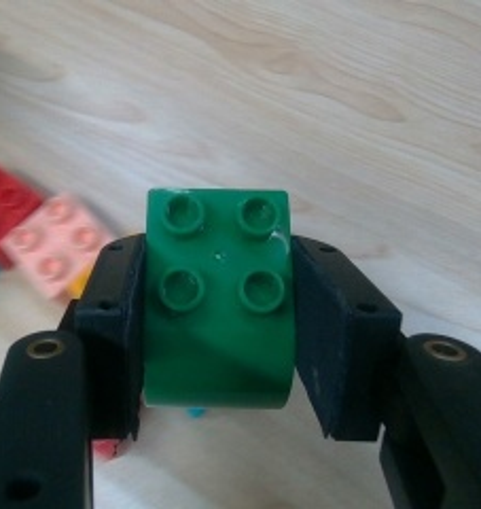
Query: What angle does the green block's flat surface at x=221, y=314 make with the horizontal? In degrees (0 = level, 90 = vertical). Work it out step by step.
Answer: Normal (right, down, forward): (0.13, -0.24, -0.96)
Up: (0.03, -0.35, -0.94)
Result: 8°.
